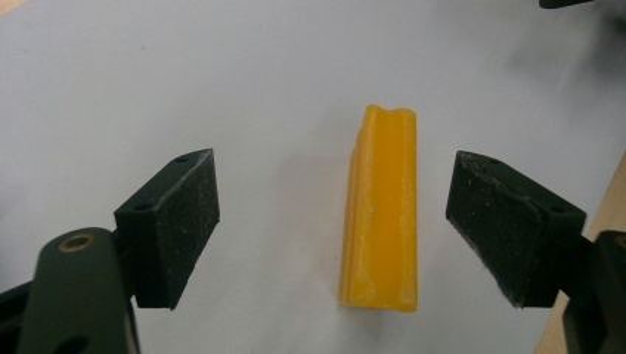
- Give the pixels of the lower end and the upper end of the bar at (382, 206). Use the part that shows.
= (376, 310) and (388, 105)
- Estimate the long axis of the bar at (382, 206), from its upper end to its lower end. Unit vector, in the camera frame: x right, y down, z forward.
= [-0.14, 0.91, -0.39]
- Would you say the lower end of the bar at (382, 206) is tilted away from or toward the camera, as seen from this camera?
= Toward
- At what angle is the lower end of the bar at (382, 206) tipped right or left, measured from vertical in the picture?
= 3 degrees left
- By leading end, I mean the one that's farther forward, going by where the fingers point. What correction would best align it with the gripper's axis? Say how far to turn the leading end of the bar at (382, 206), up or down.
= Turn it 49 degrees down
